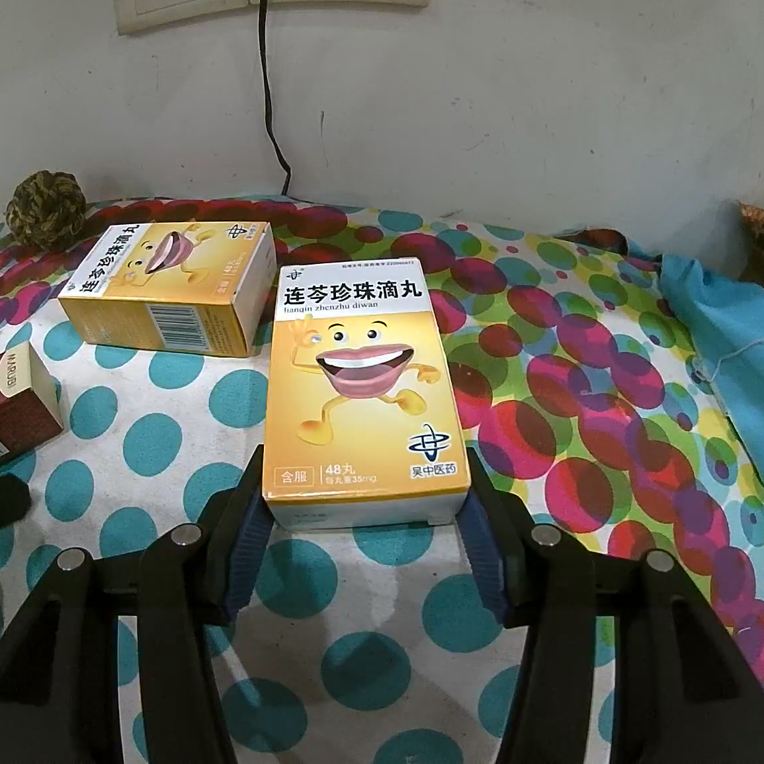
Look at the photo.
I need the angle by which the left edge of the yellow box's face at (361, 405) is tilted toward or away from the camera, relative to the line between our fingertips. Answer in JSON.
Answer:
{"direction": "none", "degrees": 0}
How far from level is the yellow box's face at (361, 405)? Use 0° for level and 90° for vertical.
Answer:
1°.
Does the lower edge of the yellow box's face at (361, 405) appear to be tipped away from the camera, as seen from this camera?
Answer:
No.
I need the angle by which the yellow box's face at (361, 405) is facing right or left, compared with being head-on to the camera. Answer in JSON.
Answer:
{"direction": "none", "degrees": 0}
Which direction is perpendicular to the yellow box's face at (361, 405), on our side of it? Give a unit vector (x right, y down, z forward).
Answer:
[0.04, -0.55, -0.83]
